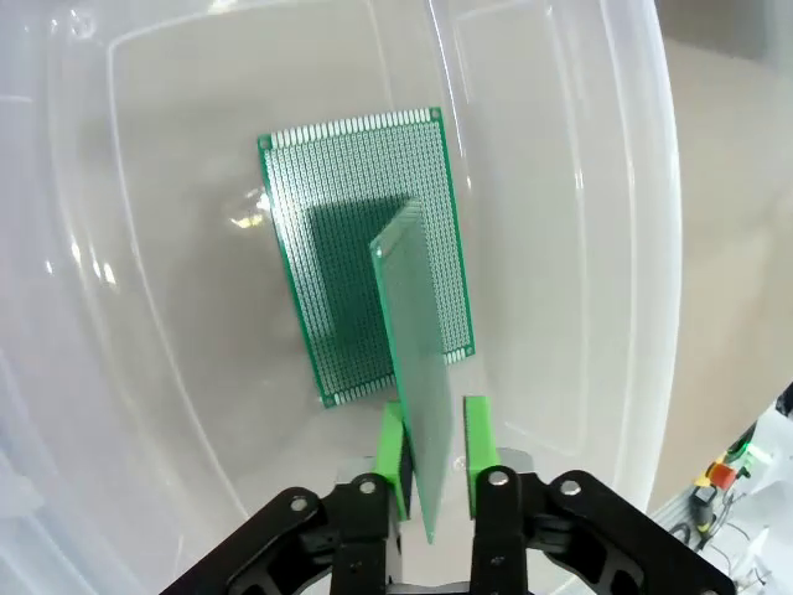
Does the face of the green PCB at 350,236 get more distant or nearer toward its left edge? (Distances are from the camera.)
nearer

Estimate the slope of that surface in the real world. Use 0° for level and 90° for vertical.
1 degree

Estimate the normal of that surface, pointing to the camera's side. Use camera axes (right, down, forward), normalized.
[0.36, 0.22, -0.91]

